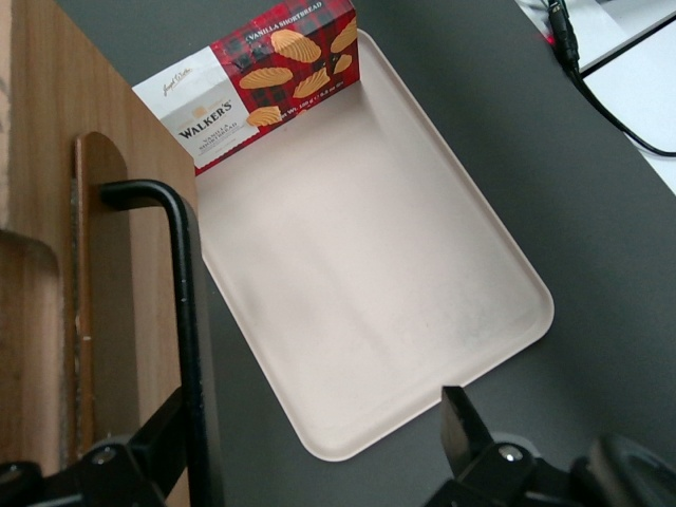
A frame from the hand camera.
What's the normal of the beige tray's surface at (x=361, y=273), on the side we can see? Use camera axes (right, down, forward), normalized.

[-0.06, -0.17, -0.98]

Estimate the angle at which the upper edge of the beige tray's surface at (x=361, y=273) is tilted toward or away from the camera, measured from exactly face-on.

7 degrees away from the camera

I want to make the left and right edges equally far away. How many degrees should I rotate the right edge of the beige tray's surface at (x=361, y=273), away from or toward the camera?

0 degrees

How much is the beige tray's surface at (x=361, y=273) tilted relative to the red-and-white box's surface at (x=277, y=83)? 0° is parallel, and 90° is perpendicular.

87 degrees

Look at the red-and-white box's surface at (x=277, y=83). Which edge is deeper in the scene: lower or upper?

the lower edge

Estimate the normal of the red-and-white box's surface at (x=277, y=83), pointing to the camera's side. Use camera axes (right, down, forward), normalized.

[0.49, 0.84, -0.23]

